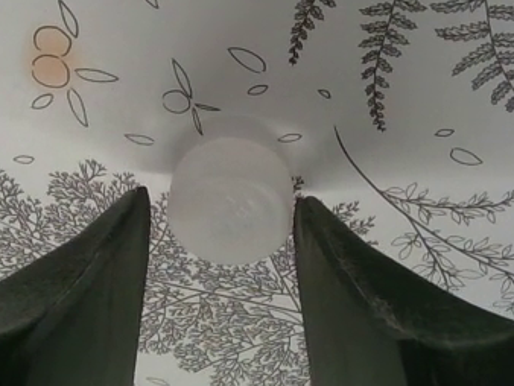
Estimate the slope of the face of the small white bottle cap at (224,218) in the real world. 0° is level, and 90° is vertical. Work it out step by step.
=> Normal (right, down, forward): (0.10, 0.42, -0.90)
Up: (-0.04, 0.59, -0.80)
Result: 14 degrees
